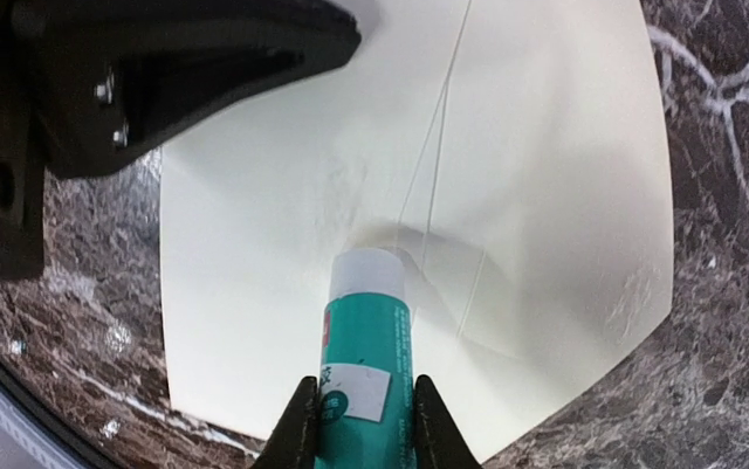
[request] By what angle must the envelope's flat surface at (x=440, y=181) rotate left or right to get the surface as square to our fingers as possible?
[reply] Turn it 7 degrees right.
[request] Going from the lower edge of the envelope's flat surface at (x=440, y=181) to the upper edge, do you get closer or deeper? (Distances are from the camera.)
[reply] Closer.
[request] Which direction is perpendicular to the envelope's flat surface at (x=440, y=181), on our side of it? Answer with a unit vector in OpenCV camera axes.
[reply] (-0.10, 0.34, -0.94)
